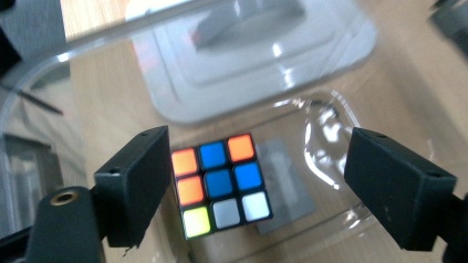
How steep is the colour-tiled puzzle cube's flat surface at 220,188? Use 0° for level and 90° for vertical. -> 0°
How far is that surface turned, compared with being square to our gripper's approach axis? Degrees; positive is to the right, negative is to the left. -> -1
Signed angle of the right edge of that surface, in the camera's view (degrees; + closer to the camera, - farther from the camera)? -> 3
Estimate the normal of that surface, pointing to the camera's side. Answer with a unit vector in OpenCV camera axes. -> x=0.00, y=-0.28, z=-0.96
